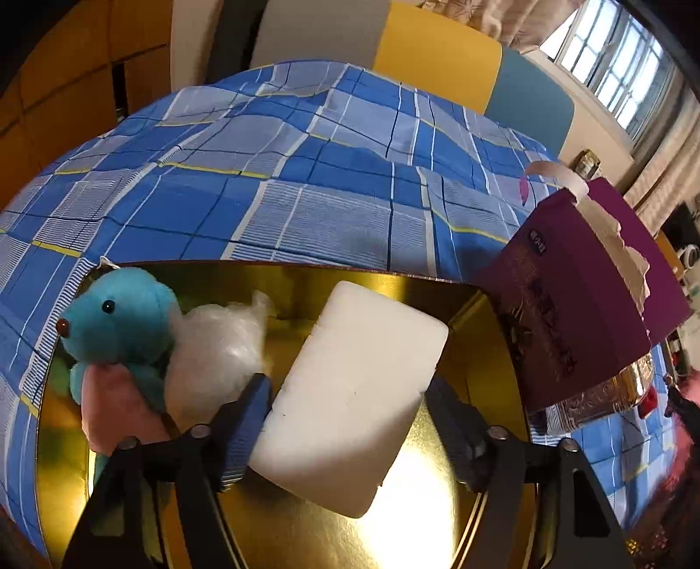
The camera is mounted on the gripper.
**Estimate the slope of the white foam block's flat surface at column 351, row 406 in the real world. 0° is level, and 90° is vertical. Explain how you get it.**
Normal (right, down, forward): [0.08, -0.43, -0.90]
Up: [0.20, -0.58, -0.79]
Result: 13°

